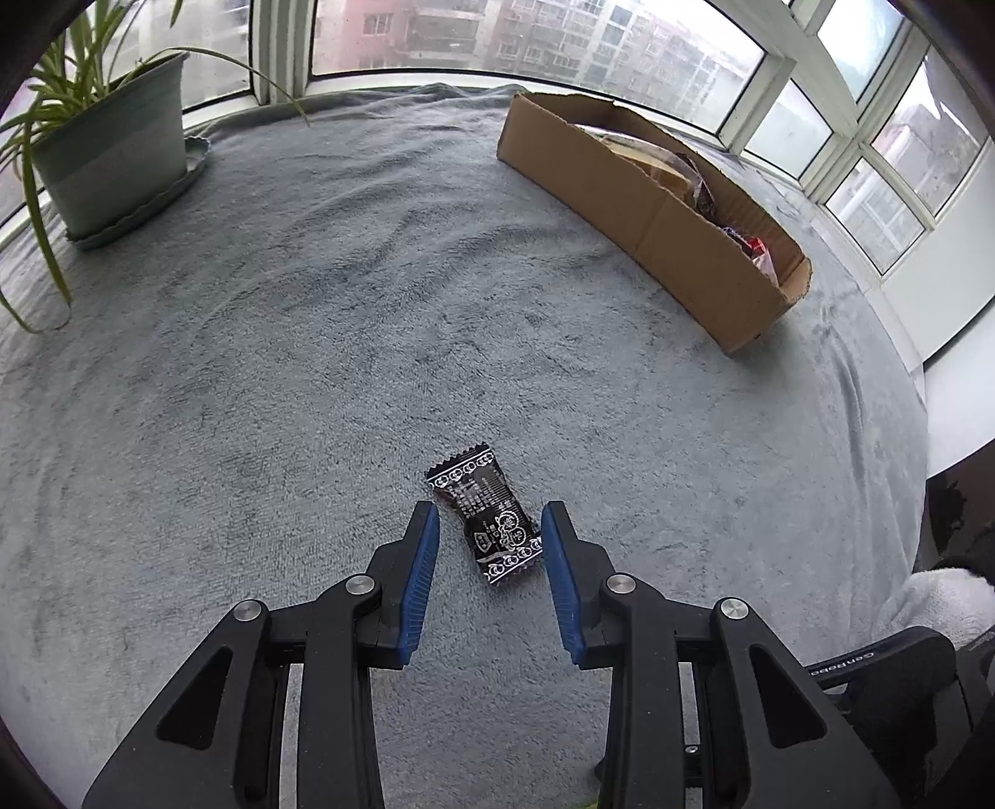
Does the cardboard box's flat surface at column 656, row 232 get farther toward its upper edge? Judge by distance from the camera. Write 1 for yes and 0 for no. 0
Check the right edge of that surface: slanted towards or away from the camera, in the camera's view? towards
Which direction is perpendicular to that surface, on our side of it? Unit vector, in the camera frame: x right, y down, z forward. (-0.73, 0.56, -0.40)
